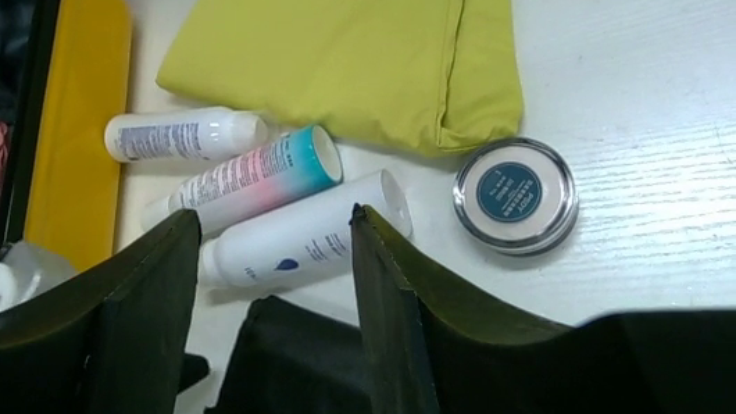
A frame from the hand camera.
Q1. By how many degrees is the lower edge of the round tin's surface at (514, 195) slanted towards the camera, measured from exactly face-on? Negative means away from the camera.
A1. 16

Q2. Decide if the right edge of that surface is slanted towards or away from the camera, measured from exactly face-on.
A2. Towards

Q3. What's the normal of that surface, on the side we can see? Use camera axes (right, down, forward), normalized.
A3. x=-0.42, y=-0.26, z=-0.87

